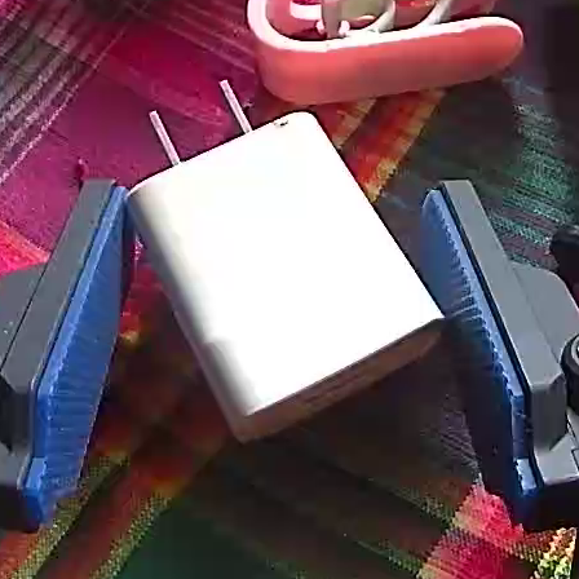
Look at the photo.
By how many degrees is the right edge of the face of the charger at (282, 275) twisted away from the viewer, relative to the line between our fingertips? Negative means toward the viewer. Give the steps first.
Normal (right, down, forward): x=-0.04, y=-0.37, z=-0.93
Line between the fingertips: x=1.00, y=0.00, z=0.03
Result: -4
